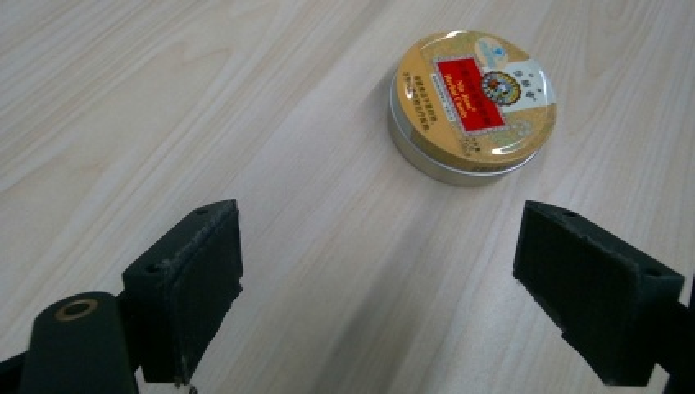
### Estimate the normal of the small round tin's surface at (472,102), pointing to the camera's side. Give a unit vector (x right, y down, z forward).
(0.07, -0.38, -0.92)

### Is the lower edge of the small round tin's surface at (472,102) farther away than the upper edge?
No

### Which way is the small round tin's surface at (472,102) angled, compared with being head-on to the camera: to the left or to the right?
Right

